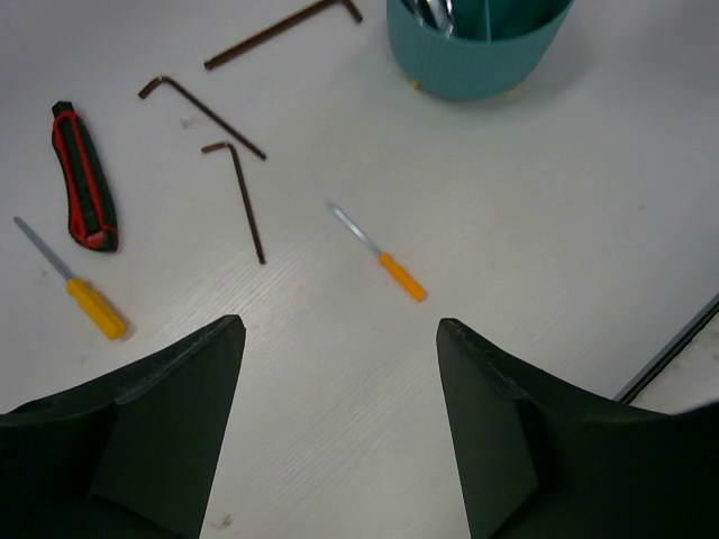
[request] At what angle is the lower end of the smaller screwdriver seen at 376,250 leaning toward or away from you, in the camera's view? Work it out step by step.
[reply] Ends: lower 424,298; upper 328,202
Axis, upper to lower (right, down, forward): [0.67, 0.69, -0.26]
Result: 16° toward
